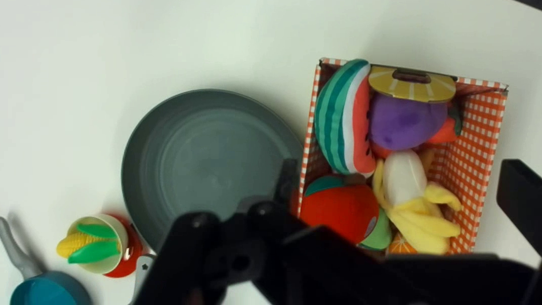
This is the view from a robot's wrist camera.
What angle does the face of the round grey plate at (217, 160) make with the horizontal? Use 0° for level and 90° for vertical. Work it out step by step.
Normal (right, down, forward): x=-0.25, y=0.27, z=-0.93
Up: x=-0.26, y=0.24, z=-0.93
Result: 1 deg
